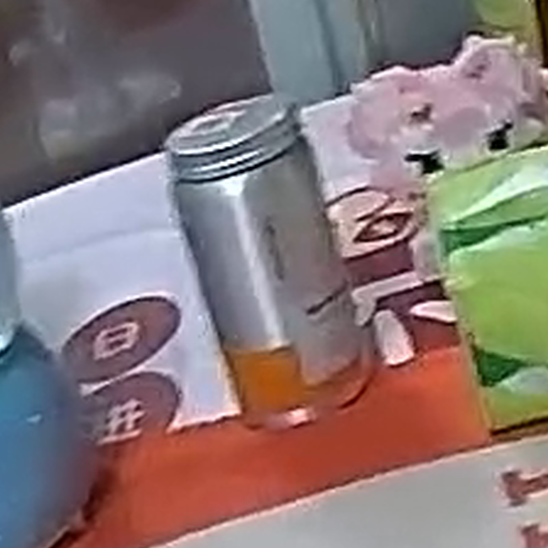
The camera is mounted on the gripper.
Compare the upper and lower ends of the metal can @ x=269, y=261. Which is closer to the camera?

Upper.

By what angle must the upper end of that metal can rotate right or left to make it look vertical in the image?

Turn it right by 16 degrees.

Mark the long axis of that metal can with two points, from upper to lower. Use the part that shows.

x=225, y=104 and x=317, y=417

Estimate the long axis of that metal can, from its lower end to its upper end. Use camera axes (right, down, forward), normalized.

(-0.30, -0.91, -0.30)

